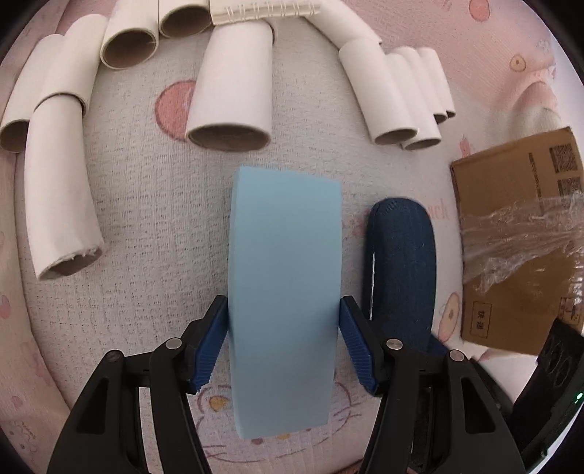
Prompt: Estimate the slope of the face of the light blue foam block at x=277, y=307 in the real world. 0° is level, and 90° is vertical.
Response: 6 deg.

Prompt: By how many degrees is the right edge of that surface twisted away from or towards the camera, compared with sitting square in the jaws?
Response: Away by 15 deg.

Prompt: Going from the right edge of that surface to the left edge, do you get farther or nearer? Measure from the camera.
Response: Nearer.

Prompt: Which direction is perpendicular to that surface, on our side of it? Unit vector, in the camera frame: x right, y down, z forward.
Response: x=0.30, y=-0.10, z=-0.95

